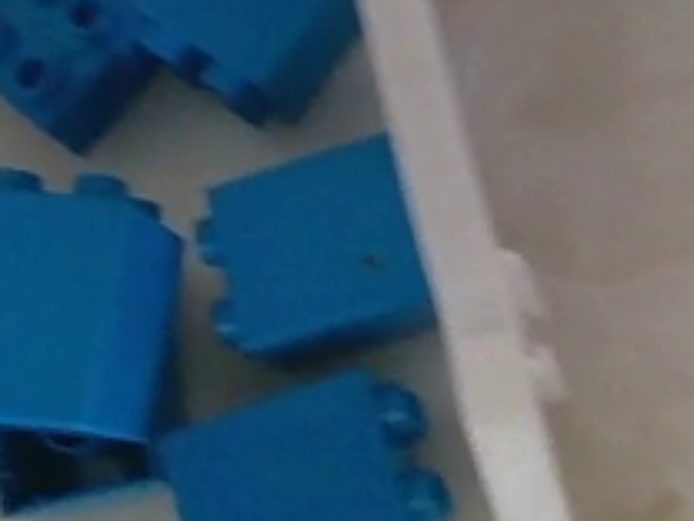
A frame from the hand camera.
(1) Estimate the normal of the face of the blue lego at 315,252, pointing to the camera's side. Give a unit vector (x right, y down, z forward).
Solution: [-0.21, -0.21, -0.96]
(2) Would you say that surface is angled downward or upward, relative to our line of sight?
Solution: Up
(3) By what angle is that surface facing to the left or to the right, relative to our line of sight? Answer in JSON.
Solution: {"direction": "left", "degrees": 14}
